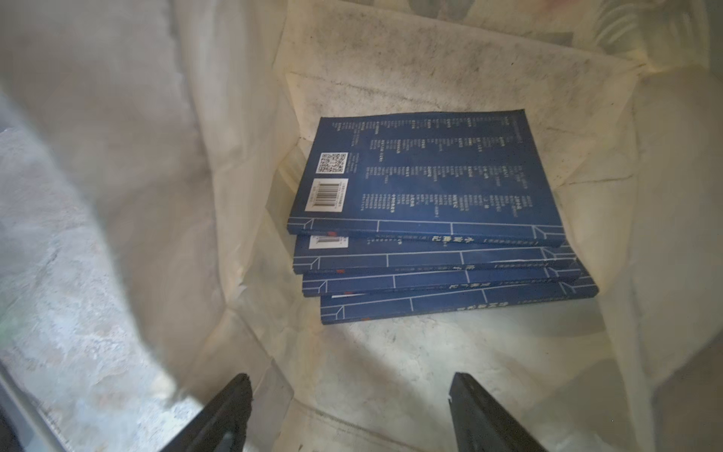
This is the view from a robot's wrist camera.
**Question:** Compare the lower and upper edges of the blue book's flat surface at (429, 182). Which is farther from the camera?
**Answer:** upper

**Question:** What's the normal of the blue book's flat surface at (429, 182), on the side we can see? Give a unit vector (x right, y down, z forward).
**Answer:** x=-0.08, y=-0.52, z=-0.85

